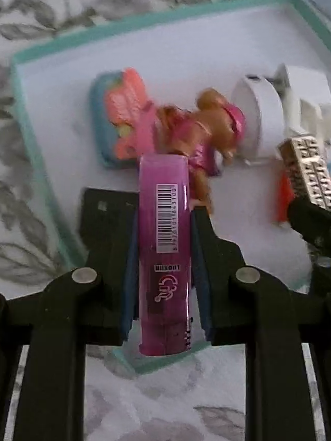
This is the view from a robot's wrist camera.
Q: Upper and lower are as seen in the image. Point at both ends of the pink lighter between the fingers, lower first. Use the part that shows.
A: [165, 355] and [164, 153]
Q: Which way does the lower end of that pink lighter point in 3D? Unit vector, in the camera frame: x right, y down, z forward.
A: (0.01, 1.00, -0.03)
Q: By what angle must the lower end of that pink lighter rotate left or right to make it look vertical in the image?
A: 0°
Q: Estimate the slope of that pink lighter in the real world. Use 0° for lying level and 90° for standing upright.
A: 9°
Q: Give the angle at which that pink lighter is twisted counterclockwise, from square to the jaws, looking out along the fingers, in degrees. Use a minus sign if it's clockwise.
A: 0
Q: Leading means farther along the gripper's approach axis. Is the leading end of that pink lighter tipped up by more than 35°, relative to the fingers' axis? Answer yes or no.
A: Yes
